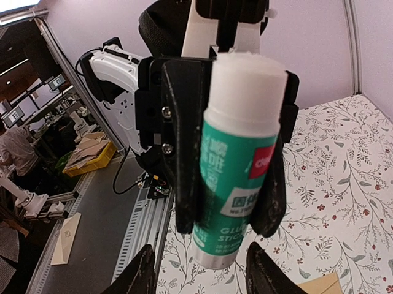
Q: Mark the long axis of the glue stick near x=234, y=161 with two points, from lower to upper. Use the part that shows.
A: x=210, y=269 and x=250, y=53
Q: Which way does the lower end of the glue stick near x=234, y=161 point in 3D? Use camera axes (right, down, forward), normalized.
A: x=-0.08, y=0.90, z=0.43
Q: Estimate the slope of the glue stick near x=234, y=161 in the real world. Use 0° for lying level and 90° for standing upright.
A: 61°
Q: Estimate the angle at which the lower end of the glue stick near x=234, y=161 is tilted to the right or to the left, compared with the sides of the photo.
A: 10° left
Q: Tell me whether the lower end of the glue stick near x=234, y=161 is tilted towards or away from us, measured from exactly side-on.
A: away
